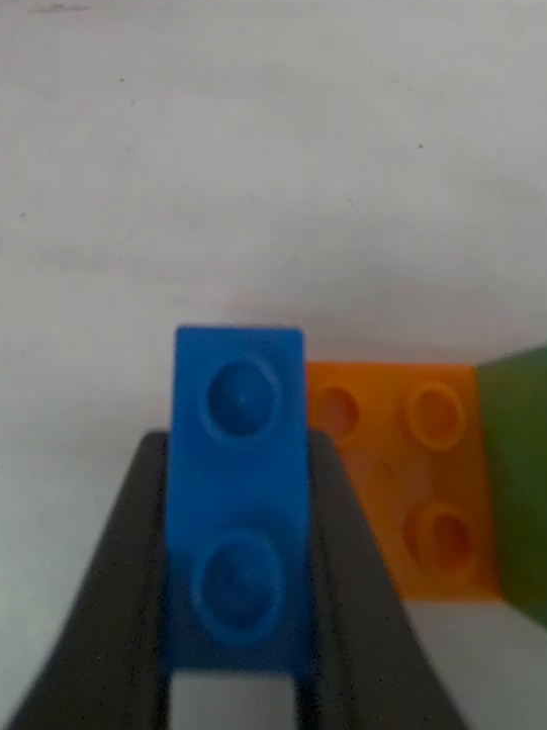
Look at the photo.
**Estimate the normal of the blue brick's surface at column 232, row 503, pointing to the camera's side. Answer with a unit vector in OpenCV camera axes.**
[0.04, -0.03, -1.00]

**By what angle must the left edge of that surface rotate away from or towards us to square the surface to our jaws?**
Turn it towards us by 1 degree.

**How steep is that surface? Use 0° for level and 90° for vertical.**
3 degrees.

